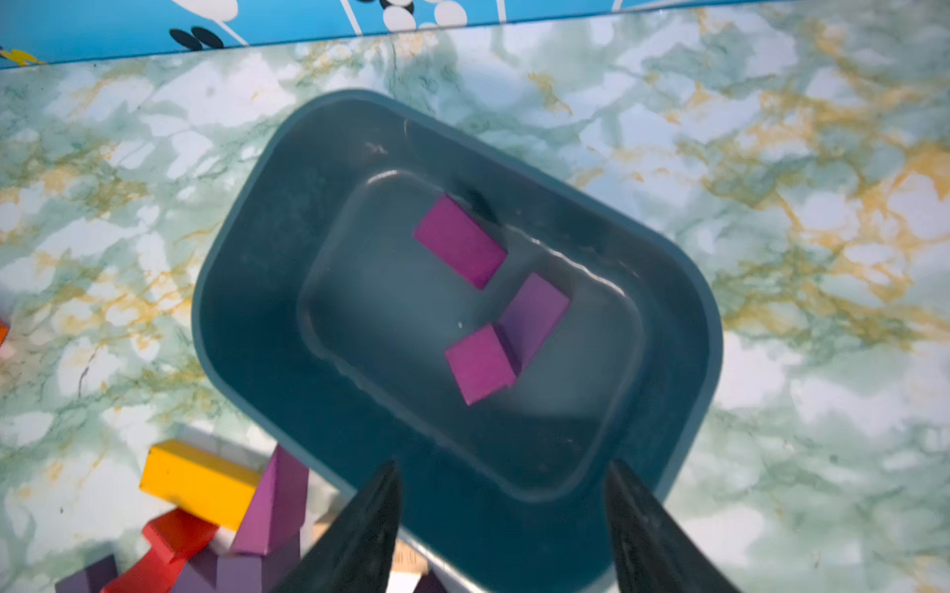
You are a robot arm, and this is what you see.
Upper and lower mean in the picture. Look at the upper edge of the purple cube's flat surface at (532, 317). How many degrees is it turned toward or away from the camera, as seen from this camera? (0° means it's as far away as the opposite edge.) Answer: away from the camera by 3 degrees
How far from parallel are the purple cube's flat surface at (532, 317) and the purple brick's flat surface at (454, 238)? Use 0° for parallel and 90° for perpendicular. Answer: 33 degrees
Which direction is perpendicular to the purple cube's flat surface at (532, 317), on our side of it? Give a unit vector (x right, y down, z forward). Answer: [-0.14, -0.11, -0.98]
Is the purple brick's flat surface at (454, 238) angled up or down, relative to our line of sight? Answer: down
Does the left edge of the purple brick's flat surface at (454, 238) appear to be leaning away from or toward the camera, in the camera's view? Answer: toward the camera
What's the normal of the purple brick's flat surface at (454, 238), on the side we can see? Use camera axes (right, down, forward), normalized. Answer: [0.24, 0.31, -0.92]
